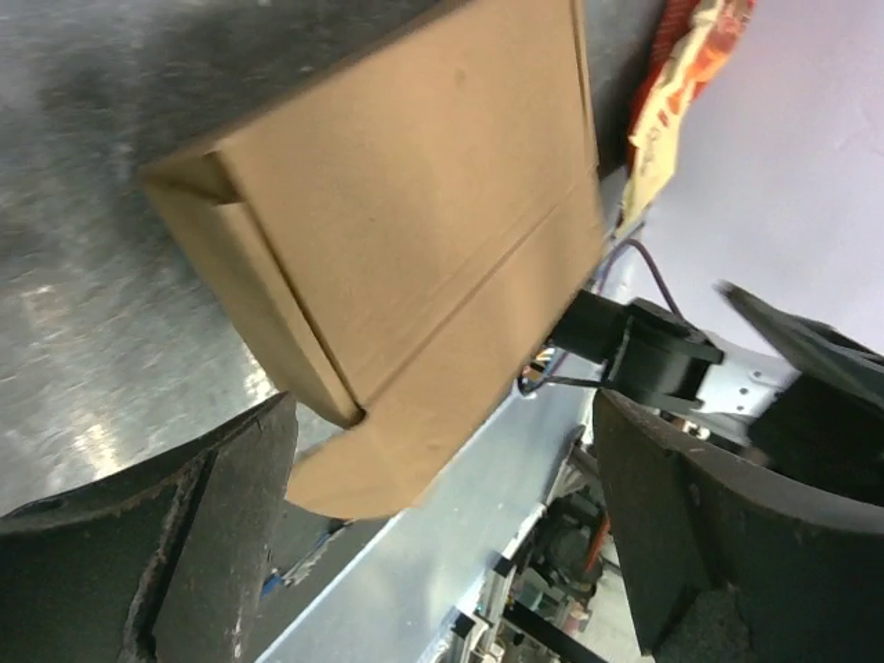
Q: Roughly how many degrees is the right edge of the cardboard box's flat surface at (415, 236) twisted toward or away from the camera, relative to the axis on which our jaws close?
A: Away from the camera by 51 degrees
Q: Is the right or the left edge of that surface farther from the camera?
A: The right edge
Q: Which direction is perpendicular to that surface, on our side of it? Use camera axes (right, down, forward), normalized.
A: x=0.77, y=0.18, z=-0.61
